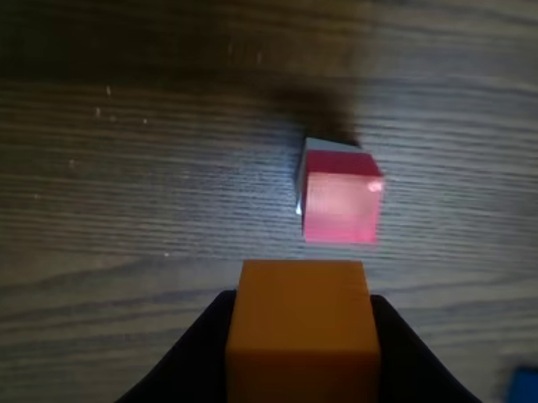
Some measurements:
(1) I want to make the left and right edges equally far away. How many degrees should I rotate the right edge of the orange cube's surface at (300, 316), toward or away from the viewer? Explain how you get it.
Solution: Normal (right, down, forward): x=0.00, y=-0.86, z=-0.52
Result: Turn it 3° toward the viewer.
